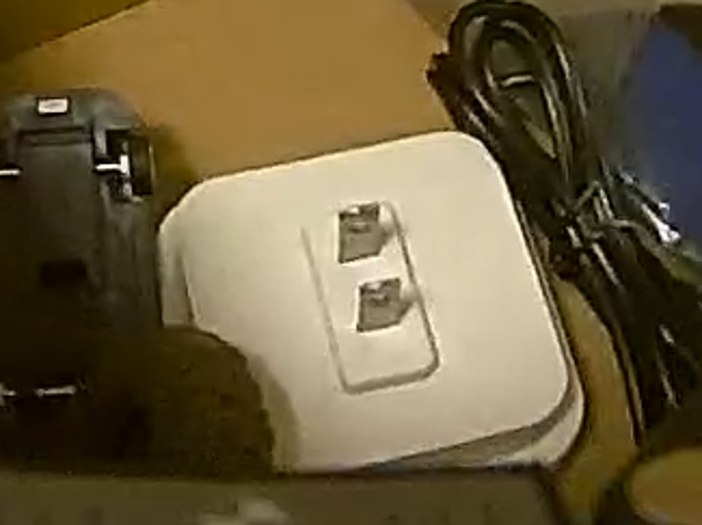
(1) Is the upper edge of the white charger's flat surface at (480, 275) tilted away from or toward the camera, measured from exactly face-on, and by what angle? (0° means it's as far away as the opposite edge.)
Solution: 22° away
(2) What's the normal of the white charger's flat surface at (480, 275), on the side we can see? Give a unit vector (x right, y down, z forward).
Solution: x=0.07, y=-0.37, z=-0.93
